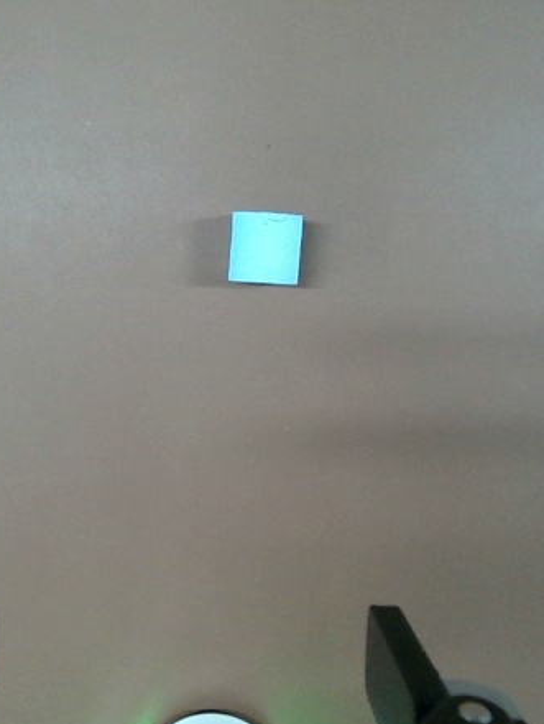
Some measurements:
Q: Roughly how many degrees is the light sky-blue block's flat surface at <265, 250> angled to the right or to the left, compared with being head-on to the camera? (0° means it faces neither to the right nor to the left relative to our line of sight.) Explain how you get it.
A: Normal (right, down, forward): x=0.05, y=0.17, z=-0.98
Result: to the right by 2 degrees
